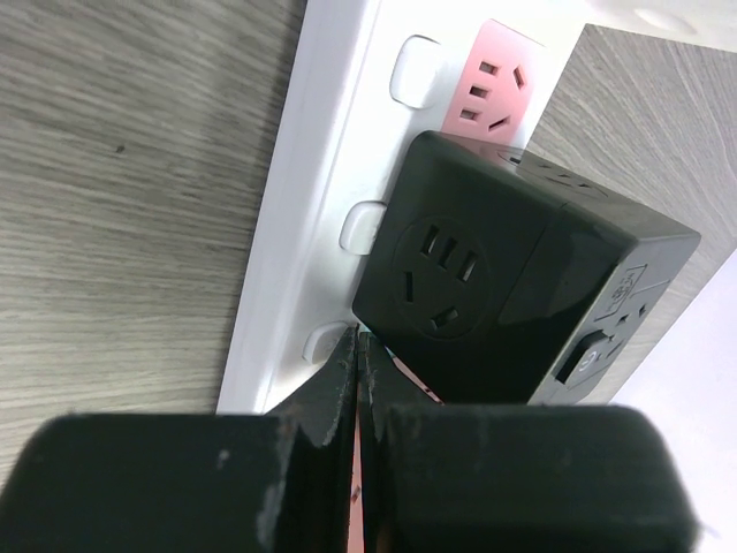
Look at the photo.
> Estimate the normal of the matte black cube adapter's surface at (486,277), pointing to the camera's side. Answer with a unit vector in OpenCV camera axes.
x=-0.73, y=0.12, z=-0.67
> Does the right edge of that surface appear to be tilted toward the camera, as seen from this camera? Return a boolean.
true
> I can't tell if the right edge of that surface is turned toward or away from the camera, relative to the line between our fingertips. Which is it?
toward
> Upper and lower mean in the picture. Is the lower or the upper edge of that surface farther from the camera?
lower
